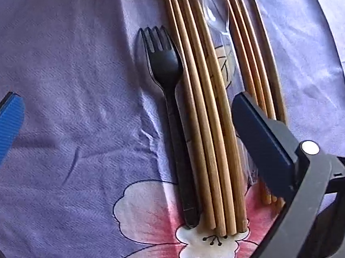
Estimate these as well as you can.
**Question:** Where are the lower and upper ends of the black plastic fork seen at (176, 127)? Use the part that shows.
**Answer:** (191, 228) and (156, 25)

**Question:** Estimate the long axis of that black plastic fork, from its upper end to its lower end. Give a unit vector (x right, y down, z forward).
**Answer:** (0.18, 0.98, 0.08)

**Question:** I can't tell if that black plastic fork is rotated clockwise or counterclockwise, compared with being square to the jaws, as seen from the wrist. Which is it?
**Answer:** counterclockwise

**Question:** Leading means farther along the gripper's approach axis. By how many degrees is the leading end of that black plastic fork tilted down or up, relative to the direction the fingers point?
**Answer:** 54 deg up

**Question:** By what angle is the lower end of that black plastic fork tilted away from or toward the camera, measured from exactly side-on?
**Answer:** 5 deg away from the camera

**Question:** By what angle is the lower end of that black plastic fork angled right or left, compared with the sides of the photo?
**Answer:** 10 deg right

